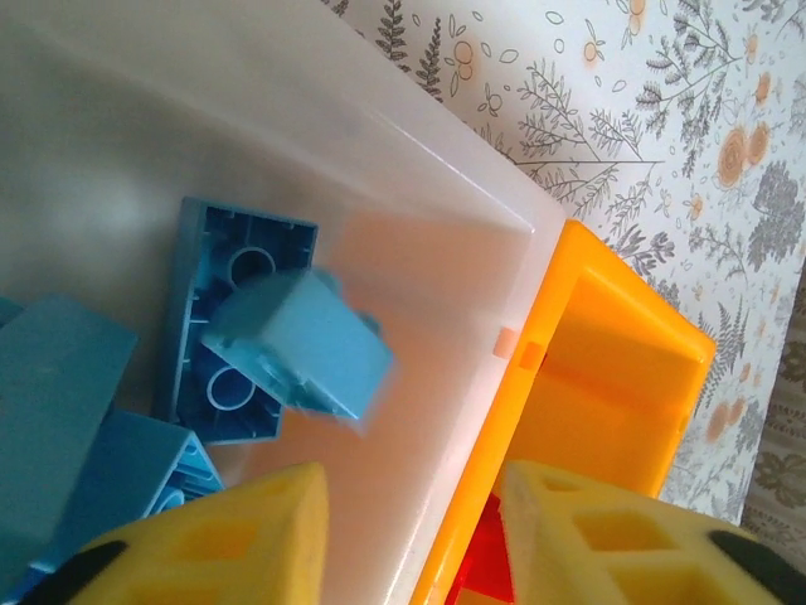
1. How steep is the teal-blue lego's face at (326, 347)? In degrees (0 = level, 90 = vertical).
28°
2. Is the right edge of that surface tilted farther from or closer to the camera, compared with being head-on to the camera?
farther
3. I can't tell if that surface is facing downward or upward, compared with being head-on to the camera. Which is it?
up
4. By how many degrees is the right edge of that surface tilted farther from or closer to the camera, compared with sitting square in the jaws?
32° farther
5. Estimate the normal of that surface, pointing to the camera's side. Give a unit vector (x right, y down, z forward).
(0.52, -0.25, -0.82)
